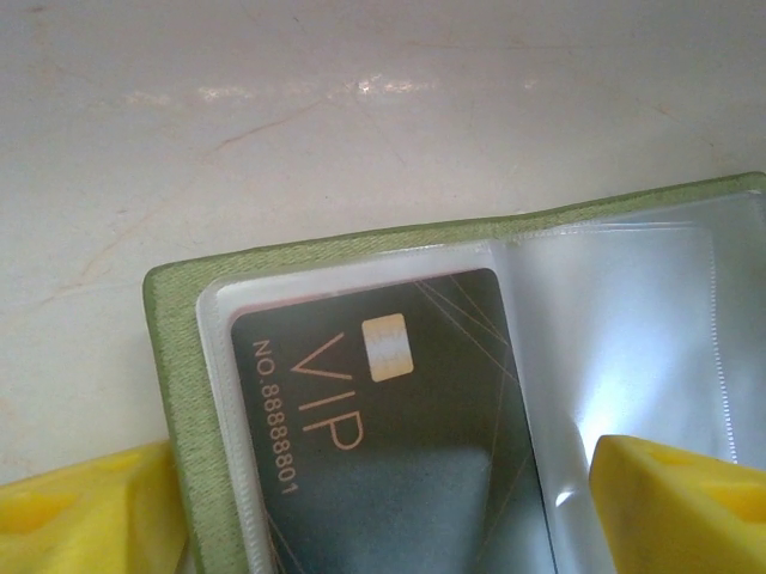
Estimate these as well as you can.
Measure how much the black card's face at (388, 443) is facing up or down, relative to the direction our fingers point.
up by 33 deg
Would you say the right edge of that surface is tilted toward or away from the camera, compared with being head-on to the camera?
away from the camera
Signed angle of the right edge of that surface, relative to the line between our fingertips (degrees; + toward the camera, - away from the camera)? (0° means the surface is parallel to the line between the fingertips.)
-23
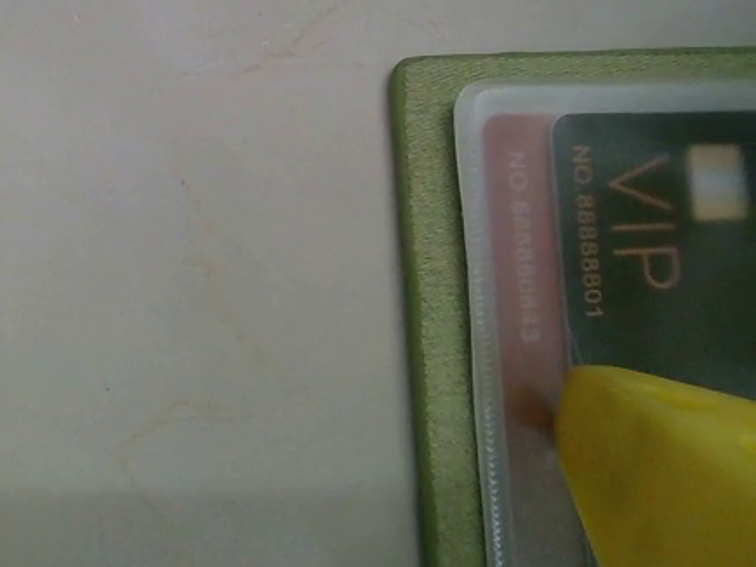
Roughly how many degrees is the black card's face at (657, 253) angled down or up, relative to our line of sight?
down by 2 deg
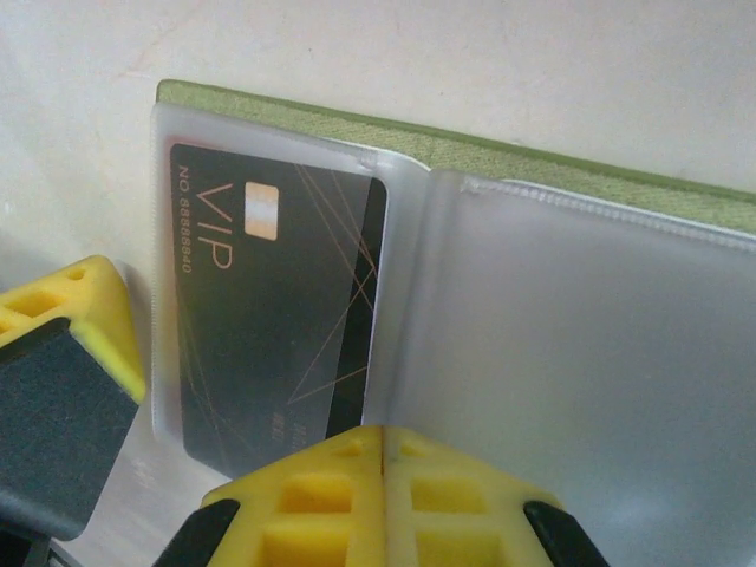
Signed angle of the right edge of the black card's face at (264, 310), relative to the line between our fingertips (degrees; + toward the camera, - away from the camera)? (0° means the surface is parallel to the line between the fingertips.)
26
